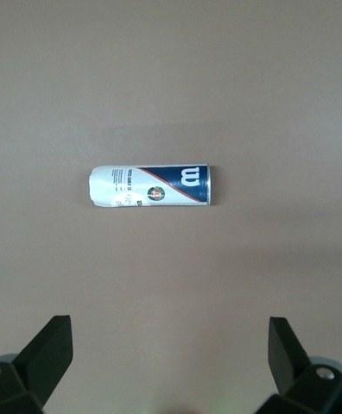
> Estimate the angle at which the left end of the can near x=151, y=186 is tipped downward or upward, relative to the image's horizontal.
0 degrees
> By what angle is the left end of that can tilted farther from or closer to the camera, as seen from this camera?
Farther from the camera by 7 degrees
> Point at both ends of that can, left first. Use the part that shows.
x=89, y=185 and x=210, y=186
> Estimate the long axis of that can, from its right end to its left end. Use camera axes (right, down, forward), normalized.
(-1.00, 0.00, 0.06)
